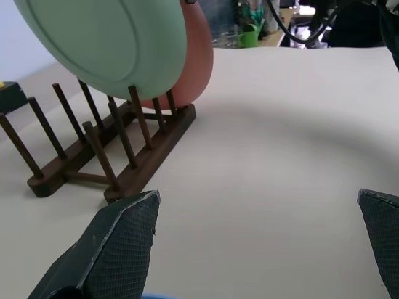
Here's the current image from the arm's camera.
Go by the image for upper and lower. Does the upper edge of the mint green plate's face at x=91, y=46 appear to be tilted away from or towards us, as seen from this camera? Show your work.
Normal (right, down, forward): x=-0.38, y=0.60, z=-0.70
Result: Towards us.

